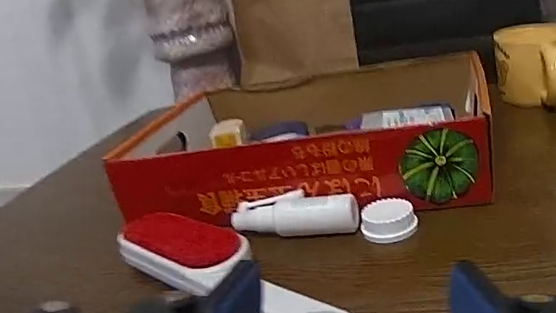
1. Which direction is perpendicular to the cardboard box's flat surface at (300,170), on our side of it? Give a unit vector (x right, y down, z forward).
x=-0.28, y=0.41, z=-0.87
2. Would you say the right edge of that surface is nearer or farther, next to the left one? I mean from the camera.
nearer
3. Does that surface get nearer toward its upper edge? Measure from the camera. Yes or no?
yes
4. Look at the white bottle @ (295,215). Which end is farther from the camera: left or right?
left
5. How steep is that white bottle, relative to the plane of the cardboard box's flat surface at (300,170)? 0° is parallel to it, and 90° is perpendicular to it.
7 degrees
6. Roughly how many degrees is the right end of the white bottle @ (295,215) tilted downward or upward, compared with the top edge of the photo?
up by 2 degrees
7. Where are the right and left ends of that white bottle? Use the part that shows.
(359,213) and (231,218)
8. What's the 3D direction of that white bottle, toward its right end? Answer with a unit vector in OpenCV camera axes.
x=0.89, y=-0.08, z=-0.45
